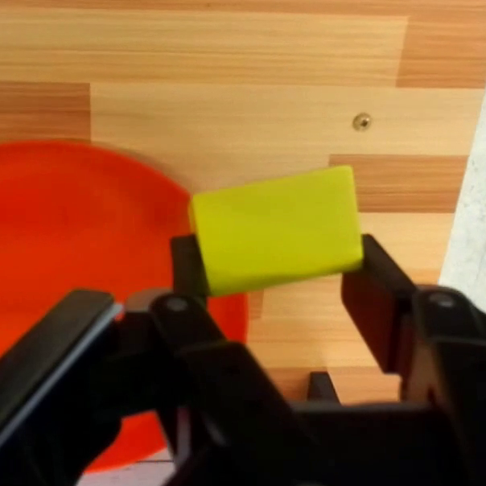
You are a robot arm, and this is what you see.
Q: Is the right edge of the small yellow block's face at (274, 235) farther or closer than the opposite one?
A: Farther
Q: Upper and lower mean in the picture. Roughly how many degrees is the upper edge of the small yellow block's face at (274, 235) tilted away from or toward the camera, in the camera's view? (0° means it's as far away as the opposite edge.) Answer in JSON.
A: {"direction": "away", "degrees": 6}
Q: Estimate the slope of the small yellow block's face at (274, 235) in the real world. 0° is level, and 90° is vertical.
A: 31°
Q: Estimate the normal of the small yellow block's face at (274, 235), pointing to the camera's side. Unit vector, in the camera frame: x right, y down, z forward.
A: (0.14, -0.09, -0.99)
